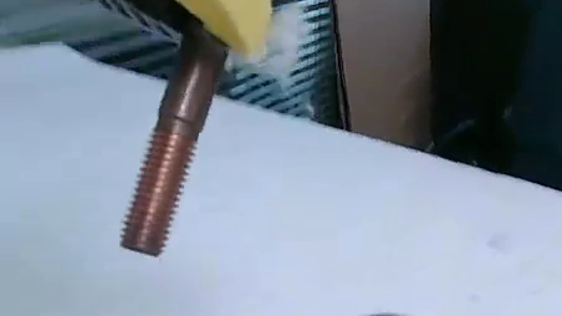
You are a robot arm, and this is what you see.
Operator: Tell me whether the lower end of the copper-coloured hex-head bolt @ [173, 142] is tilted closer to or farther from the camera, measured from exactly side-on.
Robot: closer to the camera
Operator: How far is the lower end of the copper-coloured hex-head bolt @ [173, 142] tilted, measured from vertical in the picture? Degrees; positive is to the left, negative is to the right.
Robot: 17
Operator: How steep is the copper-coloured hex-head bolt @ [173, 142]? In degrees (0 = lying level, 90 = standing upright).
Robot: 46 degrees
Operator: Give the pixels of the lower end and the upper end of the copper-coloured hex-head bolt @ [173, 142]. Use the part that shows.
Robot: [139, 252] and [209, 28]
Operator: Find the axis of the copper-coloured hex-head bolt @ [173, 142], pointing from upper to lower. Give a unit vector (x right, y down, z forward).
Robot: x=-0.28, y=0.92, z=-0.26
